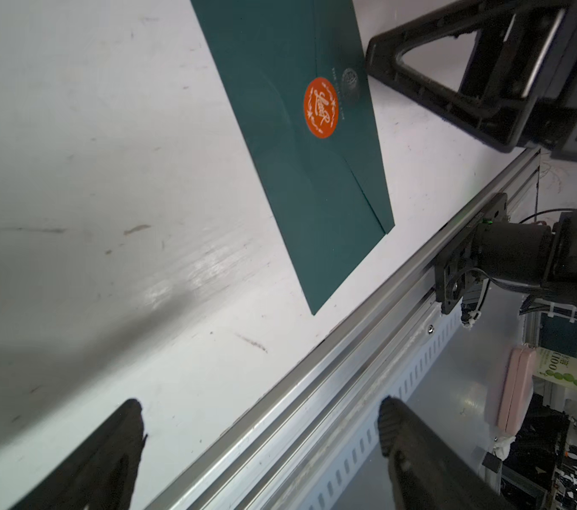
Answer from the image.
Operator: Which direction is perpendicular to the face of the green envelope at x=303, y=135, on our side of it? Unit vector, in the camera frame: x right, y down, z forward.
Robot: x=0.66, y=0.16, z=-0.73
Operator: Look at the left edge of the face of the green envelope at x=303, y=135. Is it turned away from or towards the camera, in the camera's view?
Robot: Towards
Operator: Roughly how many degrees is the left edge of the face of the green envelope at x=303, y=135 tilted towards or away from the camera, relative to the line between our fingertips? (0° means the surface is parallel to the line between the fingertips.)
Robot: Towards by 38°
